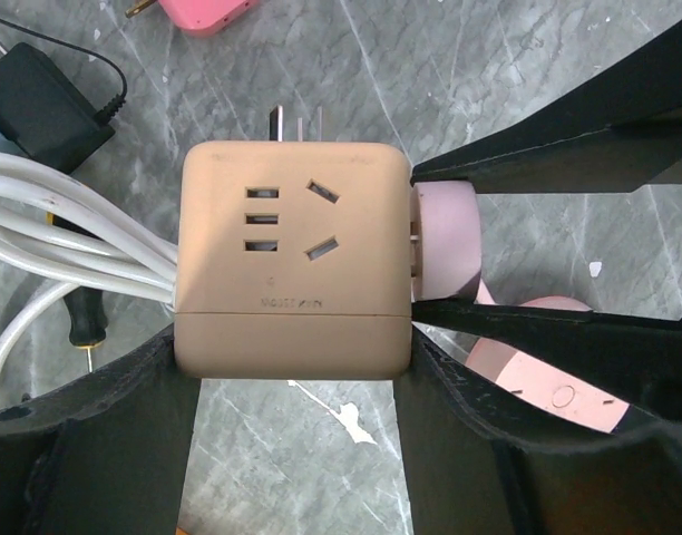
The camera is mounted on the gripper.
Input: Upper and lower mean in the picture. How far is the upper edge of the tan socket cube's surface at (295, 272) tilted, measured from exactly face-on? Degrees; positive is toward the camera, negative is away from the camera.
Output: -7
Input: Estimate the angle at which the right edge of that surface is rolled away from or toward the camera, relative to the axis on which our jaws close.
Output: 1° away
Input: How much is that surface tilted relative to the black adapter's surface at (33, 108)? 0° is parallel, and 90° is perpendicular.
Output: 20°
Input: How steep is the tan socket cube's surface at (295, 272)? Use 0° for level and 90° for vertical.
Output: 20°
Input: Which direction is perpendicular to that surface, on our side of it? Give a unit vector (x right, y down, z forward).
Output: [0.07, -0.13, -0.99]
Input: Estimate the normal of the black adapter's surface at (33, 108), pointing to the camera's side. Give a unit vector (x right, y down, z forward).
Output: [0.16, 0.20, -0.97]
